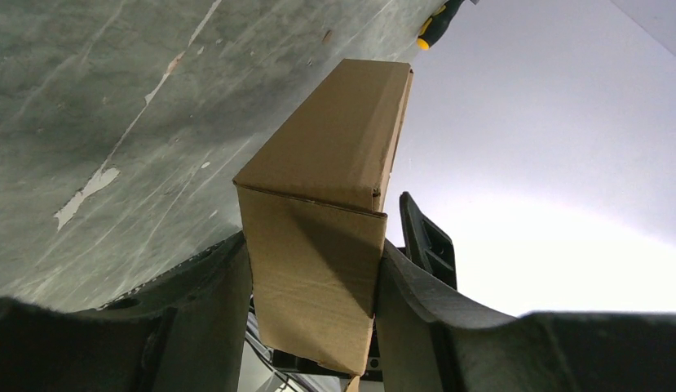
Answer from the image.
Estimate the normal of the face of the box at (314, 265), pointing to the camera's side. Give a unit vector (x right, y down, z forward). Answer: x=-0.22, y=0.51, z=-0.83
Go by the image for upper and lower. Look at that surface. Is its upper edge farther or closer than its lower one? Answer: closer
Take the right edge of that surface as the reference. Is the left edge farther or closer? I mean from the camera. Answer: farther
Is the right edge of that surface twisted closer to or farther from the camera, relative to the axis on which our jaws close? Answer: closer
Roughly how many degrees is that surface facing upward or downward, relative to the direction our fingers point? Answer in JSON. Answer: {"direction": "up", "degrees": 19}
